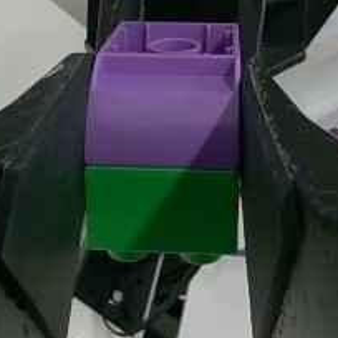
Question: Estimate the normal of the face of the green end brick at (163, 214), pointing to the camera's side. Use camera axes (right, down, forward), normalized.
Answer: [-0.07, 0.47, -0.88]

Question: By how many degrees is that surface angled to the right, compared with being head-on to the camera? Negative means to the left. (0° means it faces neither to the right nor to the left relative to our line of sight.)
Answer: -5

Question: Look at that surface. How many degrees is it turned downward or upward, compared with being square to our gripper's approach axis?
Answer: Upward by 36 degrees

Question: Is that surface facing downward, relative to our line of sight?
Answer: Yes

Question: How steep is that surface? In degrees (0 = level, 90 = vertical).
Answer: 78 degrees

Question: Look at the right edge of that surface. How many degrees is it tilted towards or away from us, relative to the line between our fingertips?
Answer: Towards us by 2 degrees

